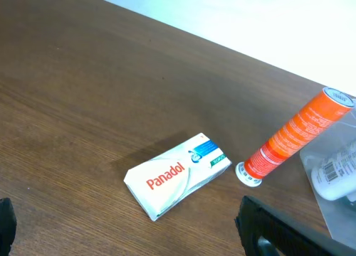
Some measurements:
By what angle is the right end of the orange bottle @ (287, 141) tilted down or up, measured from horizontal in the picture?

Up by 39 deg

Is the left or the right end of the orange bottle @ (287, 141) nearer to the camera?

The right end

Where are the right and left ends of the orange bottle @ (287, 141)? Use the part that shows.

(345, 94) and (240, 180)

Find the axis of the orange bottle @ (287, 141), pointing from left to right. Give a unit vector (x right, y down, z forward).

[0.38, -0.64, -0.67]

